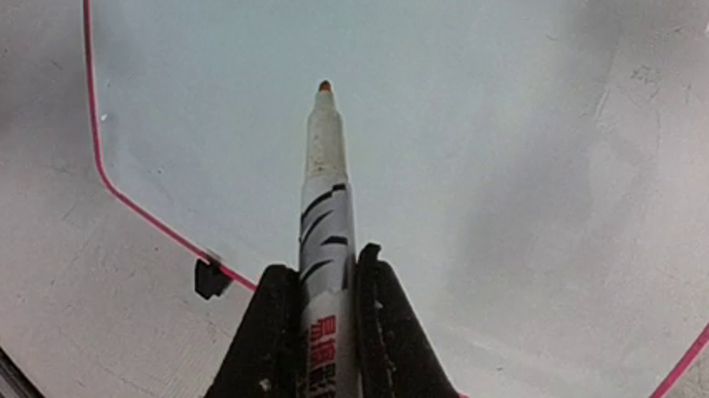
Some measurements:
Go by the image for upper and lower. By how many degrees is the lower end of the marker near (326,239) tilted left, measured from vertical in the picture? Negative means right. 0
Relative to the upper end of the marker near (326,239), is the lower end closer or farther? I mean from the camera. closer
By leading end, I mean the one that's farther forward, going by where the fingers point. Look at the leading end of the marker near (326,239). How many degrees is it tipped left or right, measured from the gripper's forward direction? 0°
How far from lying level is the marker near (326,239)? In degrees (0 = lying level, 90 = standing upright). 23°
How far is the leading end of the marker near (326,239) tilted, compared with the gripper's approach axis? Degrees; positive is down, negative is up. -1
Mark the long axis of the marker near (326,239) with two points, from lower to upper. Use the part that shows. (328,397) and (325,82)
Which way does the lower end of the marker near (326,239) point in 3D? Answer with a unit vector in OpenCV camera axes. [0.04, 0.74, -0.67]
